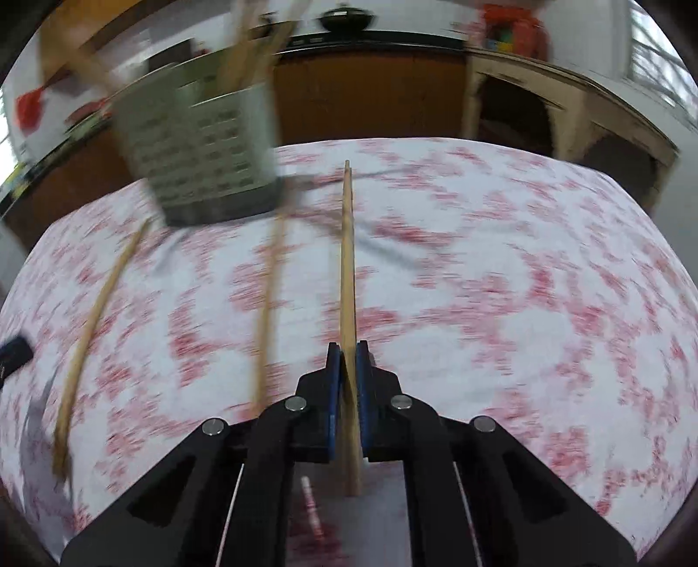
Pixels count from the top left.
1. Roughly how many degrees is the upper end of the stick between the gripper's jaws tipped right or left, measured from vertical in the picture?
left by 1 degree
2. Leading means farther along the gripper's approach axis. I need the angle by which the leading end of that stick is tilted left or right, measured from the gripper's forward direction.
left by 1 degree
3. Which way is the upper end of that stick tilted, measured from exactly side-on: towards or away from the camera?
away
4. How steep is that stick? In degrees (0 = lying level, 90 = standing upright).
0 degrees
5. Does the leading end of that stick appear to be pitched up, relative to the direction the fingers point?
yes
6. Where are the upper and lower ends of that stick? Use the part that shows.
column 346, row 160 and column 351, row 495
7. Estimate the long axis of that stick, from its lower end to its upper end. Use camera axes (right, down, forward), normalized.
x=-0.01, y=-0.77, z=0.64
